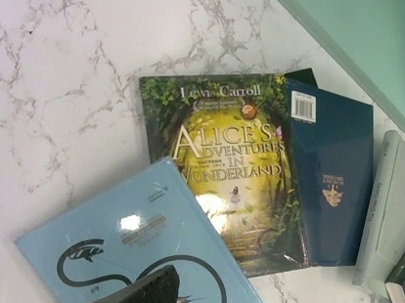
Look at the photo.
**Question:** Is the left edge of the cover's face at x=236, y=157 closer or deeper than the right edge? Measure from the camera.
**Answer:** closer

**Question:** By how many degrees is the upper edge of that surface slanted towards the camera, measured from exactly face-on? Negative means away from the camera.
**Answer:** -11

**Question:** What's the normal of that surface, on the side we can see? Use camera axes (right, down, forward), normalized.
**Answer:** x=0.07, y=-0.20, z=-0.98

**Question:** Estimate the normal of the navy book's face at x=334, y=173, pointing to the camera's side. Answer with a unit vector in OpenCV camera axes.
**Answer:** x=0.37, y=-0.19, z=-0.91

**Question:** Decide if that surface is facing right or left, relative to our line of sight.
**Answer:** right

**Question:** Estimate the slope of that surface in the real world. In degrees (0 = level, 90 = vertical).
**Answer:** 2°

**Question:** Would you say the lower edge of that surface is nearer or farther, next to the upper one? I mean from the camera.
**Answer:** nearer

